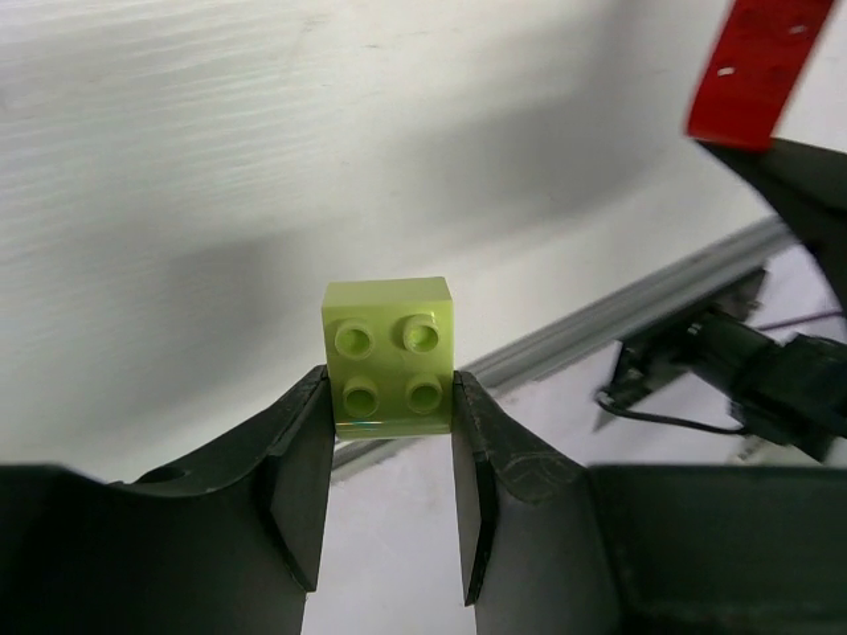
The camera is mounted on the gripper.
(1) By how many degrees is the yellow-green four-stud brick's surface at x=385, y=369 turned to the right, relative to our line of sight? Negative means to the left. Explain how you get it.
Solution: Normal (right, down, forward): x=0.07, y=0.36, z=-0.93
Result: 1
